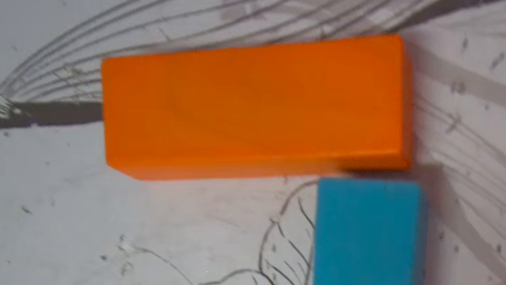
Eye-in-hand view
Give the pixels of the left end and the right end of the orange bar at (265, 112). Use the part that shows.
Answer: (93, 126) and (412, 101)
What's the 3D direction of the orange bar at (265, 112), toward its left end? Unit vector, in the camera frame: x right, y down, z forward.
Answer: [-0.88, 0.13, 0.45]
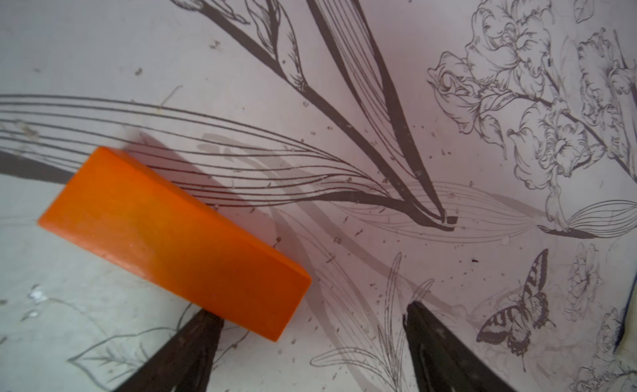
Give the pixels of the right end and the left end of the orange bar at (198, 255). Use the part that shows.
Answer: (300, 308) and (61, 182)
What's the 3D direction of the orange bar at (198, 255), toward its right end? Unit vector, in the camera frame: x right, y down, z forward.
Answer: [0.78, 0.53, 0.32]
